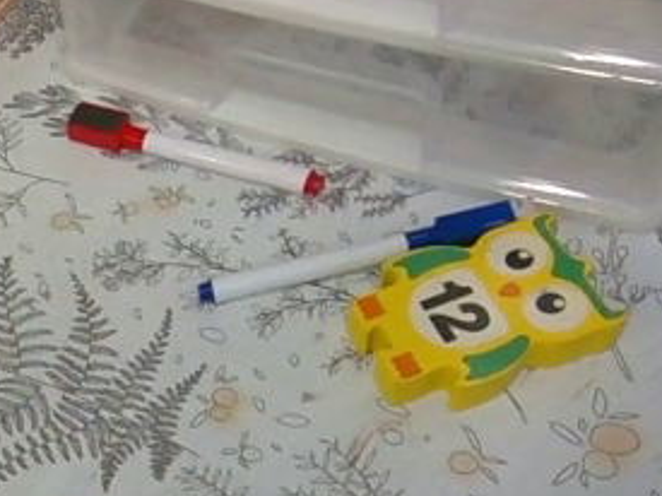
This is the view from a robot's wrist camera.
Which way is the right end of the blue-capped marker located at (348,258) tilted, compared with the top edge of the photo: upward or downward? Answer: Up.
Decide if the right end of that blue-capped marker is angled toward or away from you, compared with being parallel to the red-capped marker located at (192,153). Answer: Away.
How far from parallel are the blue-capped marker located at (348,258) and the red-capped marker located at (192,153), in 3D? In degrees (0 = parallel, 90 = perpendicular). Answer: 35°.
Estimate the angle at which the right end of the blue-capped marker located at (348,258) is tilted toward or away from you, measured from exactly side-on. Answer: 7° away.
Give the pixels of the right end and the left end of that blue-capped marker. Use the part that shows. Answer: (516,214) and (199,297)
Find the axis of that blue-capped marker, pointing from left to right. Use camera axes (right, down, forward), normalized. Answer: [0.97, -0.24, 0.10]
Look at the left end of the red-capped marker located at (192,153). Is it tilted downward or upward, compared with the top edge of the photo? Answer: Up.
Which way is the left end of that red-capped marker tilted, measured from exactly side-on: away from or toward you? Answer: Away.
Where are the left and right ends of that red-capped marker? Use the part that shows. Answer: (68,120) and (324,188)
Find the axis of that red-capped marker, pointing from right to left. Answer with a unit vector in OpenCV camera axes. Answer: [-0.94, -0.33, 0.11]
